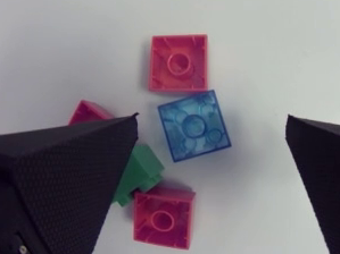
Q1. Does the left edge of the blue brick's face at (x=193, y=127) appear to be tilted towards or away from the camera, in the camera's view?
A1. Away from the camera

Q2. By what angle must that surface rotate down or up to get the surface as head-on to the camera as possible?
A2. 0°

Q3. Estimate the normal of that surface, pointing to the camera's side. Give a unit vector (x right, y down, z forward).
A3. [-0.24, 0.00, -0.97]

